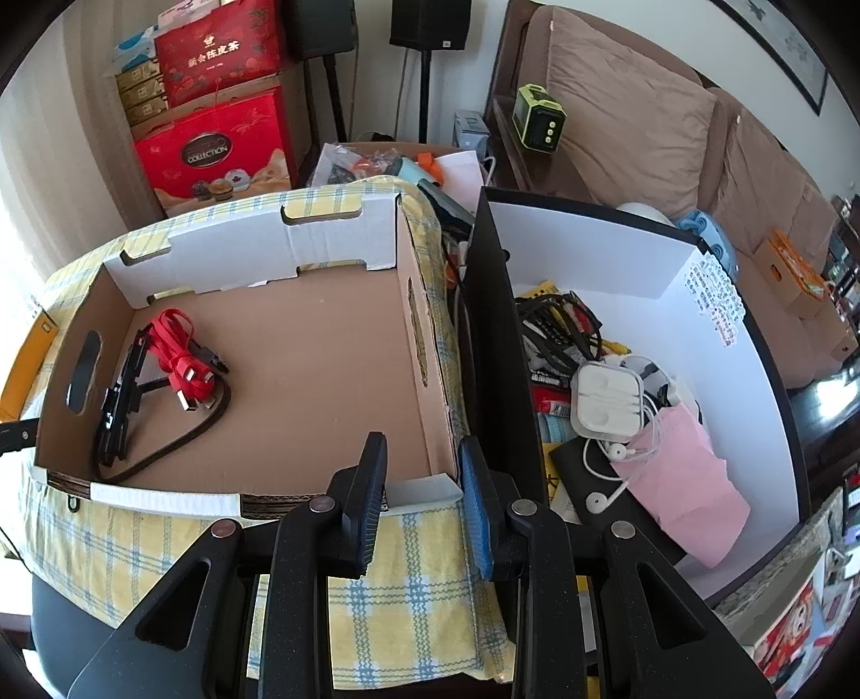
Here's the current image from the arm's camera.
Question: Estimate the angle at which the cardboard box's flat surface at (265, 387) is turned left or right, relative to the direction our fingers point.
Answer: right by 4°

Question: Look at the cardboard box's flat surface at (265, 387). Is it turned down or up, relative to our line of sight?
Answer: up

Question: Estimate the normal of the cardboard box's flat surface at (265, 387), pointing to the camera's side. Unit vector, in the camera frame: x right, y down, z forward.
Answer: [0.07, -0.53, -0.85]

